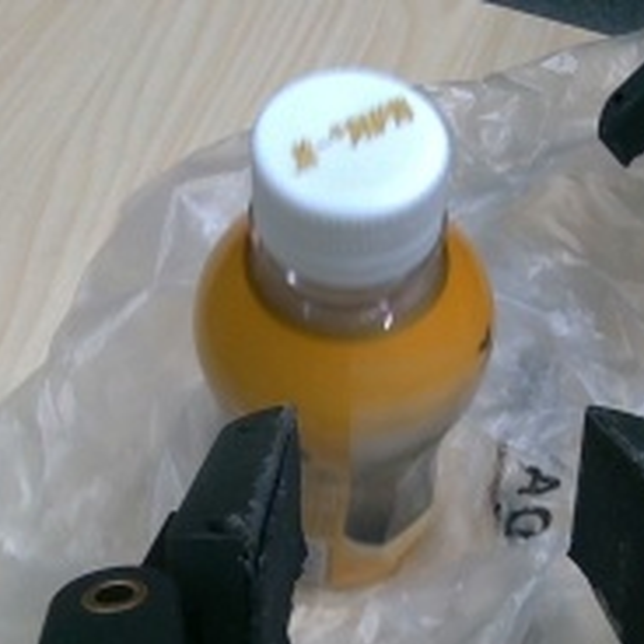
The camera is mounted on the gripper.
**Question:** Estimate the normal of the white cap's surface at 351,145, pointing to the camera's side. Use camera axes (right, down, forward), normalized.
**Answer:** x=-0.01, y=-0.48, z=-0.88

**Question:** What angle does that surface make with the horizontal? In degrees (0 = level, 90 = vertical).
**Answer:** 3°

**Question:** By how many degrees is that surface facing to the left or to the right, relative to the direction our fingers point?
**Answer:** right by 4°

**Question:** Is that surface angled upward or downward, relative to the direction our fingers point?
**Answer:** up

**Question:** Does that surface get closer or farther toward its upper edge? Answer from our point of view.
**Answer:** farther

